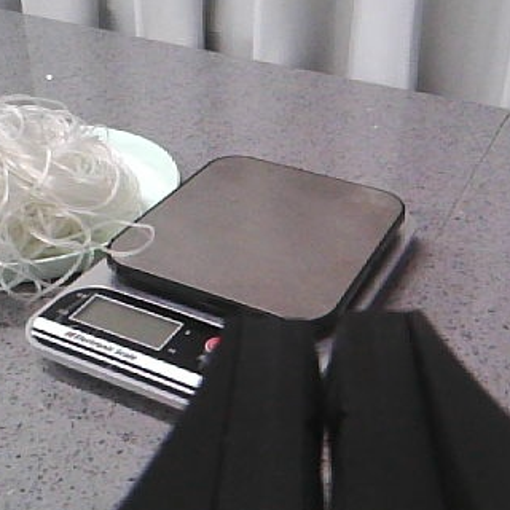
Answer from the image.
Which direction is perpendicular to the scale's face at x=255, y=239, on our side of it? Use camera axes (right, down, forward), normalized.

(-0.02, -0.82, -0.57)

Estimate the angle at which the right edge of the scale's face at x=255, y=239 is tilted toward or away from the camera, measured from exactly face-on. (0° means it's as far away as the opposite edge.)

toward by 1°

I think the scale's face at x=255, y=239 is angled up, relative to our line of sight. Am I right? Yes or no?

yes

